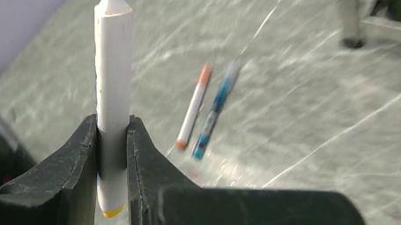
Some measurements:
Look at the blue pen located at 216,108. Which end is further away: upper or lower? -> upper
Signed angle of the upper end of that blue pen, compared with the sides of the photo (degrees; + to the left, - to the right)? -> -23
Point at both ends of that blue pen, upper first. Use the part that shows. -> 237,58 and 195,158
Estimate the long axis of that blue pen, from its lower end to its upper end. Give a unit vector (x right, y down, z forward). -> [0.37, -0.85, 0.38]
